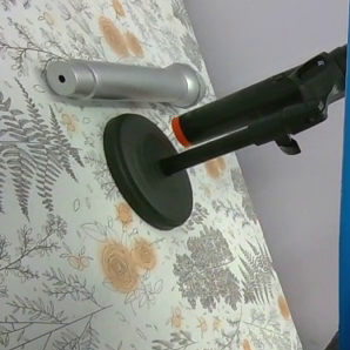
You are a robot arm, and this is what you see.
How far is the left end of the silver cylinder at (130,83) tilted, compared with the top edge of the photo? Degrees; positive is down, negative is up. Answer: -4
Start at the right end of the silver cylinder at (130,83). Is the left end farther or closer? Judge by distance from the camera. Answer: Closer.
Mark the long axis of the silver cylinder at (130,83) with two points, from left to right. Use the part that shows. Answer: (46,77) and (204,88)
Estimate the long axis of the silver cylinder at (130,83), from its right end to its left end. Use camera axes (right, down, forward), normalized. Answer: (-0.47, 0.16, -0.87)
